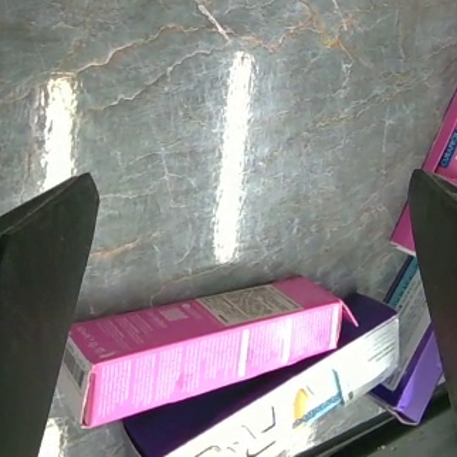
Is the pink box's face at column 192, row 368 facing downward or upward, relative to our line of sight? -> down
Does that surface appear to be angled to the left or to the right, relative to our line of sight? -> right
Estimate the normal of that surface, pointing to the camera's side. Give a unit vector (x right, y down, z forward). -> x=0.56, y=0.31, z=-0.77
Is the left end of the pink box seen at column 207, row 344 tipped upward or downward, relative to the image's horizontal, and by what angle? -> down by 16 degrees
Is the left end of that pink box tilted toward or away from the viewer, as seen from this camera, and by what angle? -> toward by 33 degrees
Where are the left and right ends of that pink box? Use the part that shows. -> column 58, row 386 and column 343, row 305
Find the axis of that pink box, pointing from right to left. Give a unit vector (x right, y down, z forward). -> x=-0.81, y=0.10, z=-0.57
